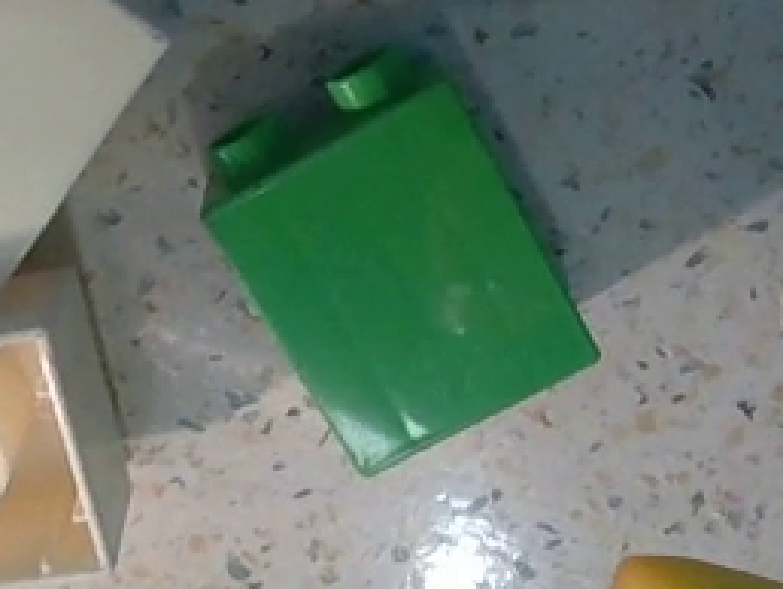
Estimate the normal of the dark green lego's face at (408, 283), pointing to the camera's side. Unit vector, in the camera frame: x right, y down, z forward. x=0.08, y=0.36, z=-0.93
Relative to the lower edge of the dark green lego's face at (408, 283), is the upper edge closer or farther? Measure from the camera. closer
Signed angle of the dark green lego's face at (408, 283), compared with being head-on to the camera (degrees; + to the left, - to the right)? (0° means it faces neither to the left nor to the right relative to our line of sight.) -6
